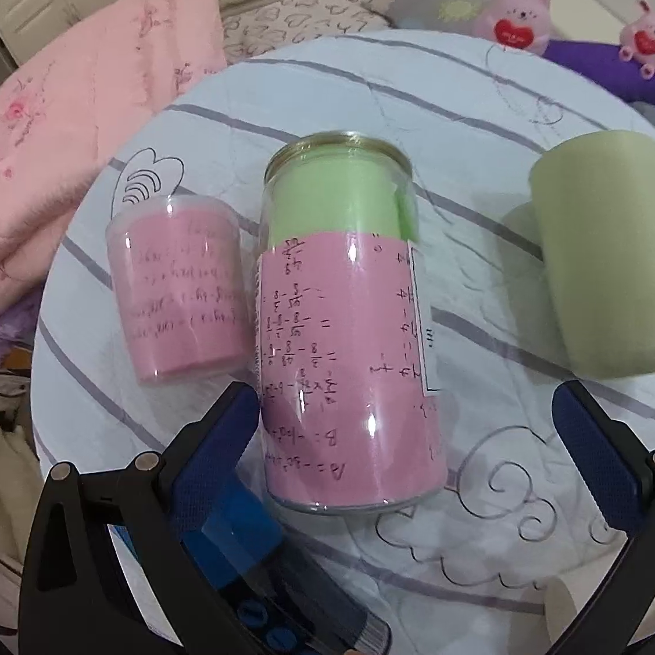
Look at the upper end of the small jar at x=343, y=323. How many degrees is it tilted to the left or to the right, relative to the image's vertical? 2° left
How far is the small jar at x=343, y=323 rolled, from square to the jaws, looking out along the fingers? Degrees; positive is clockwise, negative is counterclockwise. -5
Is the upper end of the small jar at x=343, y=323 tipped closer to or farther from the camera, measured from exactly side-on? farther
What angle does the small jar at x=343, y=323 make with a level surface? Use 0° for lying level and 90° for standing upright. 1°
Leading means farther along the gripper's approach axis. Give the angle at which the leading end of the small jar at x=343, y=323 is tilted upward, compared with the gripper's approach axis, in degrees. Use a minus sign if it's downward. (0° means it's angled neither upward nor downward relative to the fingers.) 57
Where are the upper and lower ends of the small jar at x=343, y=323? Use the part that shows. x=344, y=132 and x=355, y=512
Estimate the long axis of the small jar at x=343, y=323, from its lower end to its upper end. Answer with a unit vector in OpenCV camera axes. x=-0.01, y=-0.98, z=0.19
